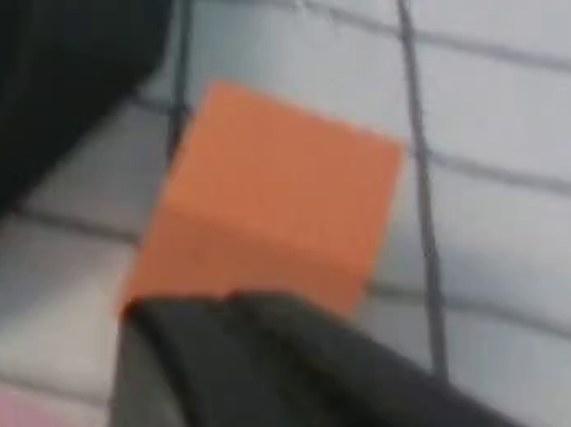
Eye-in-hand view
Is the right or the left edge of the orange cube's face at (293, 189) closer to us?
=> the left edge
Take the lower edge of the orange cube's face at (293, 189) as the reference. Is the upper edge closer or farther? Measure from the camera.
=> farther
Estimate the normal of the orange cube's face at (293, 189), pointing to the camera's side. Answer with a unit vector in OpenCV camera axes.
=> (0.28, -0.65, -0.71)
